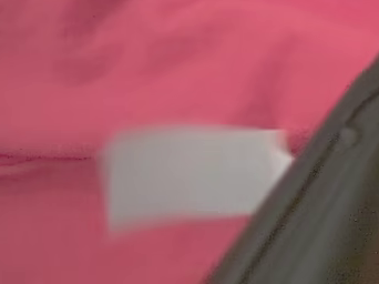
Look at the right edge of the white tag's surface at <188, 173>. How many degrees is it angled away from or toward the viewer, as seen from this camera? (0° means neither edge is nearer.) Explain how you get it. Normal (right, down, forward): (-0.61, 0.15, -0.78)
Result: toward the viewer by 38°
